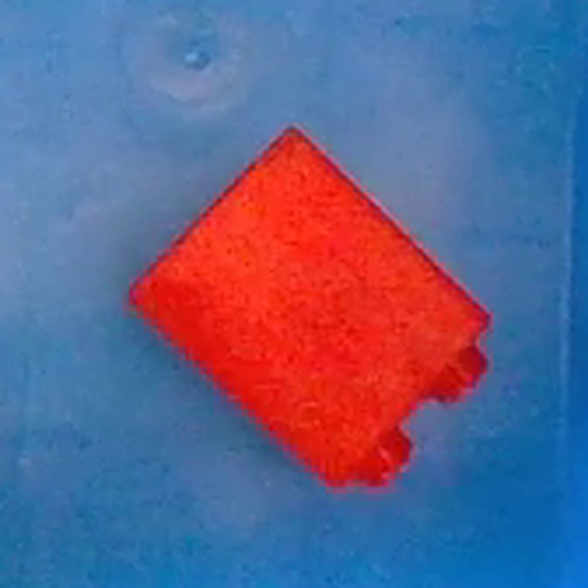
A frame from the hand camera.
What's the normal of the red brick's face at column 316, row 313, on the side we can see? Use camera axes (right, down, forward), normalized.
(0.09, -0.02, -1.00)
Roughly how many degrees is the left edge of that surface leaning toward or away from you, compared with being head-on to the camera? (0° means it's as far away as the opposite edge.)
6° toward
